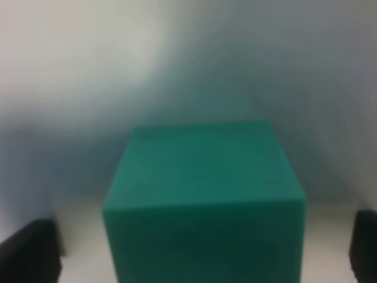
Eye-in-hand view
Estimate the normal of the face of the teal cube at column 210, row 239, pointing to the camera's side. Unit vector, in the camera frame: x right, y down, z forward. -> x=-0.01, y=0.36, z=-0.93
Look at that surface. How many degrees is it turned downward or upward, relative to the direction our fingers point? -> upward by 1 degree
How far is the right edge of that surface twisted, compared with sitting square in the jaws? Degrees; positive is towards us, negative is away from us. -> 1
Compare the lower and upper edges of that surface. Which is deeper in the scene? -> the lower edge
